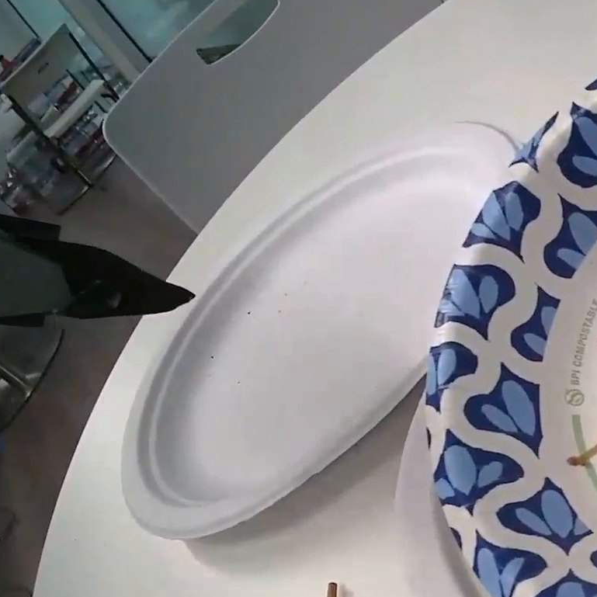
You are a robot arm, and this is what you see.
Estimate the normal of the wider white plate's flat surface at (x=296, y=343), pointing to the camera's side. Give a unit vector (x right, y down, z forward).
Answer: (-0.67, -0.63, -0.39)
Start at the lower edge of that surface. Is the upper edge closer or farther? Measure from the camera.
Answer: Farther.
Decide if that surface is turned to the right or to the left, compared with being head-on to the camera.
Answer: To the left.
